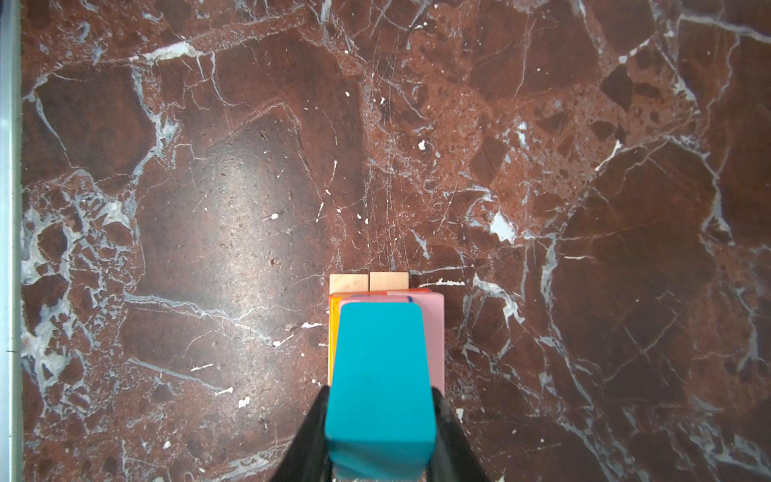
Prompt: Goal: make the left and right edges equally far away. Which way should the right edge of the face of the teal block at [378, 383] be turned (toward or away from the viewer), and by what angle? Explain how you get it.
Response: Normal (right, down, forward): x=0.03, y=-0.79, z=-0.62
Result: Turn it toward the viewer by 1°.

